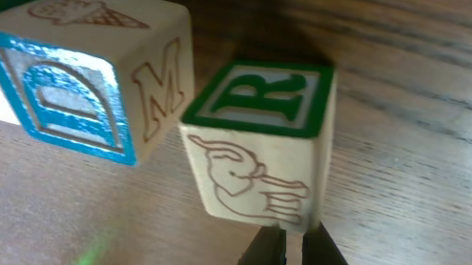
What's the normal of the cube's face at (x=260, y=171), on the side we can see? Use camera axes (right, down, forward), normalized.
(-0.30, 0.64, -0.71)
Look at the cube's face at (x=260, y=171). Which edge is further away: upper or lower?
Lower
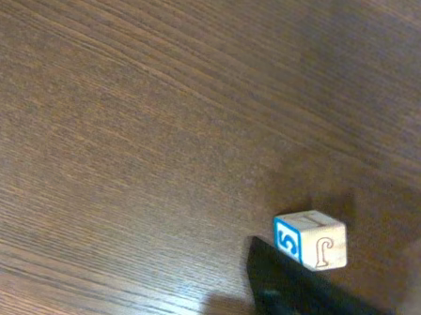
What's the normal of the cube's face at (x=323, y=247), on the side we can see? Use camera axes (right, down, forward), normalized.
(0.36, 0.14, -0.92)
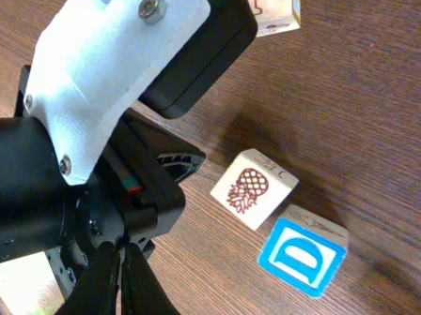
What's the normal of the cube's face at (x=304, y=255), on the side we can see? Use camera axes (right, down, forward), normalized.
(-0.36, 0.11, -0.93)
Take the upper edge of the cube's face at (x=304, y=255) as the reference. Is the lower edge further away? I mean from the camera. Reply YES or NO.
YES
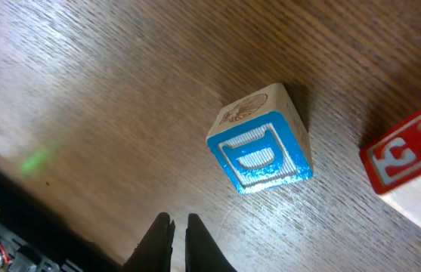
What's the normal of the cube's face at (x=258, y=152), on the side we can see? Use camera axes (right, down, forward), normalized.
(-0.26, 0.43, -0.87)
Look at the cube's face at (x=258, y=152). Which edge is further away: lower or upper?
Lower
